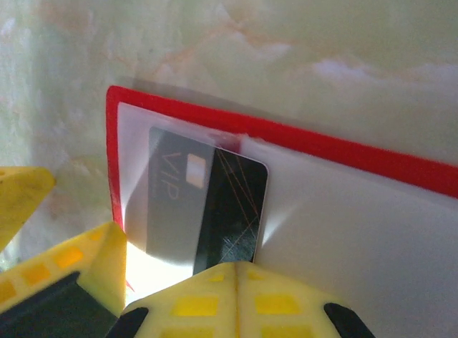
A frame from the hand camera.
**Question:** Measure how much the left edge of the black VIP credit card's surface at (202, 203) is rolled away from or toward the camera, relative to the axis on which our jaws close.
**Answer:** 35° away

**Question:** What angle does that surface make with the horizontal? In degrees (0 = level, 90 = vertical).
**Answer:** 1°

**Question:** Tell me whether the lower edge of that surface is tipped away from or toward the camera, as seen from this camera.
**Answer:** away

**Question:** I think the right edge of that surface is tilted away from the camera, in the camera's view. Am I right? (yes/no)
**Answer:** no

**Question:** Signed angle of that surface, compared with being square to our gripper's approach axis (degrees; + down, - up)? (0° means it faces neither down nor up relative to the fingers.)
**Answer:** -13

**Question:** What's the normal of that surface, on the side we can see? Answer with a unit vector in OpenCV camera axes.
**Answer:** (-0.59, 0.18, -0.79)

